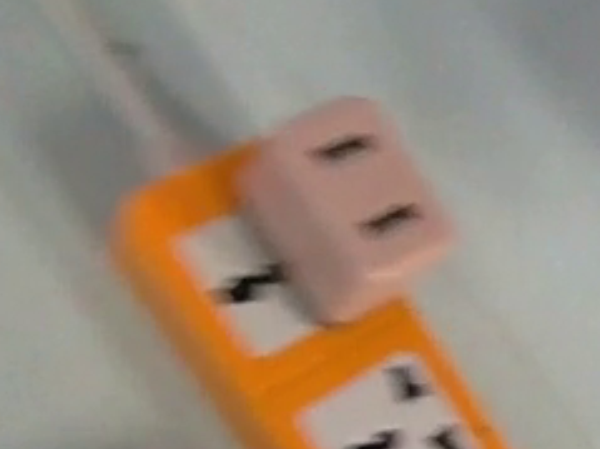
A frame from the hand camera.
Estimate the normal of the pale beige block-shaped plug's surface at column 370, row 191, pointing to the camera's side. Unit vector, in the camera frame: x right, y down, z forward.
[0.20, -0.31, -0.93]
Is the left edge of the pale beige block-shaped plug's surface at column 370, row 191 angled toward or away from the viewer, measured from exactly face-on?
Toward the viewer
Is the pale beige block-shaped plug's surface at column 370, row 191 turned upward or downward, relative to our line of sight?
Upward
